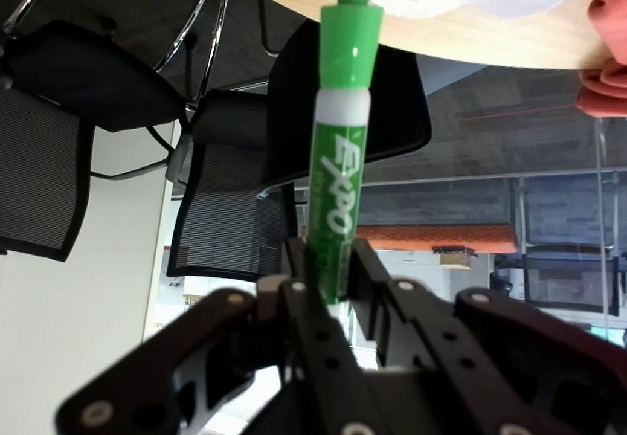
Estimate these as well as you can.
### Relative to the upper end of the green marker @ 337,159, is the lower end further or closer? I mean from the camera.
further

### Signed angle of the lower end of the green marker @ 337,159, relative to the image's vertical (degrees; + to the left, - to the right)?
5

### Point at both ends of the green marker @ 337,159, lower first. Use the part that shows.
325,304 and 351,0

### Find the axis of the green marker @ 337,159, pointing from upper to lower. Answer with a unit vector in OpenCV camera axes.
[-0.06, 0.93, 0.37]

